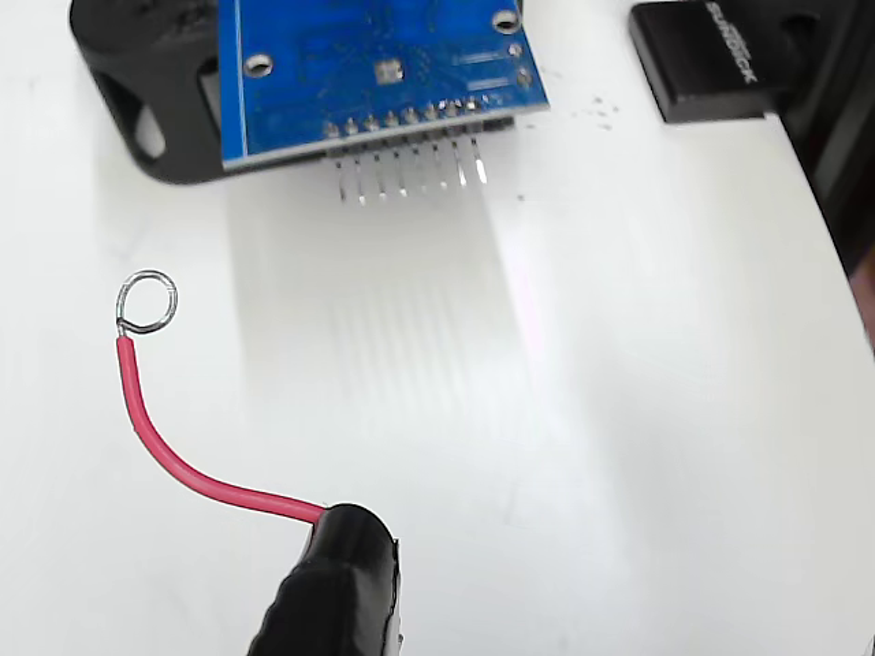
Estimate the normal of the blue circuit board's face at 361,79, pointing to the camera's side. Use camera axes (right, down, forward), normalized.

x=-0.03, y=-0.41, z=-0.91

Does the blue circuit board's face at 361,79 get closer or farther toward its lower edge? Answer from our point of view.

closer

